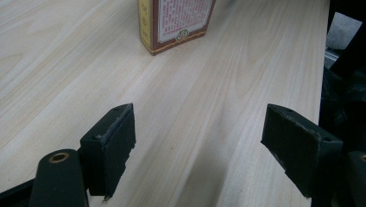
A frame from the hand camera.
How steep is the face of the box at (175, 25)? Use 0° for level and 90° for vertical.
83 degrees
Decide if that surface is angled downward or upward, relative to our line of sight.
downward
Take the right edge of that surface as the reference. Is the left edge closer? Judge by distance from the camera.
yes
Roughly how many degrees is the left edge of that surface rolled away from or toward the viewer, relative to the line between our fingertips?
toward the viewer by 34 degrees
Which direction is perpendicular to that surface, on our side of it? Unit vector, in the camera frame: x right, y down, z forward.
x=0.56, y=0.71, z=-0.44
